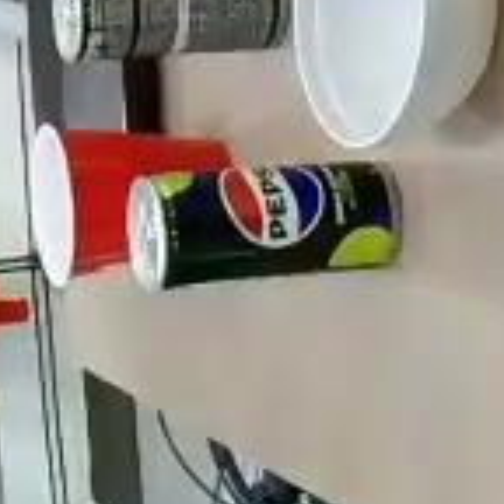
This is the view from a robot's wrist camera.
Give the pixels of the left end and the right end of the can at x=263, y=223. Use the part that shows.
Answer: x=128, y=239 and x=399, y=209
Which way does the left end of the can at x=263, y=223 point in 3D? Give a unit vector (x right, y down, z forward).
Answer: x=-0.95, y=0.11, z=-0.29
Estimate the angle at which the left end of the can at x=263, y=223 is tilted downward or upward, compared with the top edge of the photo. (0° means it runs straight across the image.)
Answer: Downward by 6 deg.
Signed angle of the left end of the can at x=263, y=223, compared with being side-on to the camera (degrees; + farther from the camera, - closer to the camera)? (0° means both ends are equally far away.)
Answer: -18
